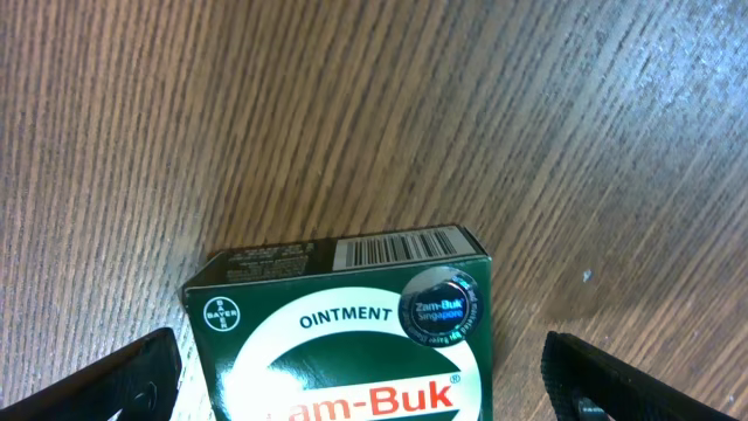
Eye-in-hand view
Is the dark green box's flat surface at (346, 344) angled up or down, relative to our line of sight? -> down
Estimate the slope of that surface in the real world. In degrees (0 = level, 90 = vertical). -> 2°
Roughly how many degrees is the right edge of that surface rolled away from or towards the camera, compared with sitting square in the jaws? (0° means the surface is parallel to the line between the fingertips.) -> away from the camera by 1°
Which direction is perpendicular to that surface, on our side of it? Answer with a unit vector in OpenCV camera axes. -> [0.01, 0.19, -0.98]
